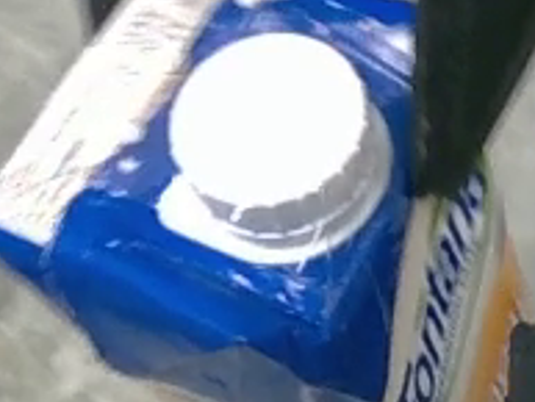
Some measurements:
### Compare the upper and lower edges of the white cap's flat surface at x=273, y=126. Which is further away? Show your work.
Normal (right, down, forward): x=-0.22, y=-0.44, z=-0.87
Result: Upper.

